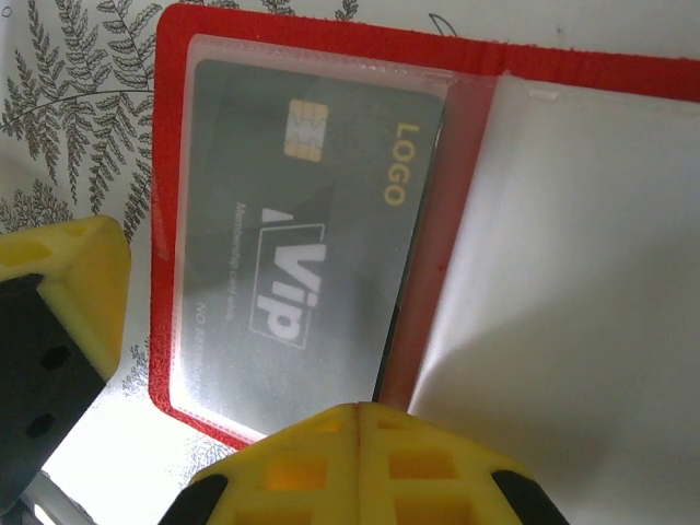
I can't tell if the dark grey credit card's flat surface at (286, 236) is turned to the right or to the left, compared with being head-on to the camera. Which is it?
Left.
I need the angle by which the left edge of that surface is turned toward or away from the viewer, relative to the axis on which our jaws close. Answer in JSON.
{"direction": "away", "degrees": 27}
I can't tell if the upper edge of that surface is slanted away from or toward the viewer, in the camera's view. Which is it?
Toward.
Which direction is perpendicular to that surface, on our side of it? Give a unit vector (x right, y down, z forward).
x=-0.46, y=0.21, z=-0.86
